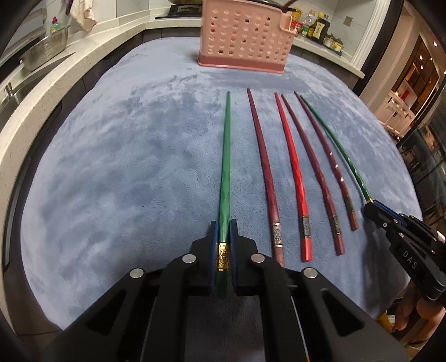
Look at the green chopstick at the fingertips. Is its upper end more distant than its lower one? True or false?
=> true
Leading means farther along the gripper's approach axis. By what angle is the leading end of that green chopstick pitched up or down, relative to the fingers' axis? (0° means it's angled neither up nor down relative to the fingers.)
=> 42° up
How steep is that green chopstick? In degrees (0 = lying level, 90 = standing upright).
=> 3°
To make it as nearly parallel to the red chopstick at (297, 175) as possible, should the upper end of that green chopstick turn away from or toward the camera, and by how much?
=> turn it 2° toward the camera
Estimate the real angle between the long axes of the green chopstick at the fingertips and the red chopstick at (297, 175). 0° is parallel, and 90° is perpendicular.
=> 3°
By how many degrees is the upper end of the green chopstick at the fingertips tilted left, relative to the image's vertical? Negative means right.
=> -2
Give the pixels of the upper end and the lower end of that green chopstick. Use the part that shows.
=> (228, 91) and (221, 297)
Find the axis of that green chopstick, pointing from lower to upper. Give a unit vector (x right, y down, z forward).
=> [0.03, -0.84, 0.54]
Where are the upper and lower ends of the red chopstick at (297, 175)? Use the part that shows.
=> (275, 92) and (307, 261)
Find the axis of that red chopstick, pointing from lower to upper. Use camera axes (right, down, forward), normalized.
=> [0.06, -0.86, 0.51]
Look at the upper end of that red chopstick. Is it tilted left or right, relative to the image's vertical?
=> left
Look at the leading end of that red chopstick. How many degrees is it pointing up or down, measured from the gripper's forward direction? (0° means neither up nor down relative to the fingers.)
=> 44° up
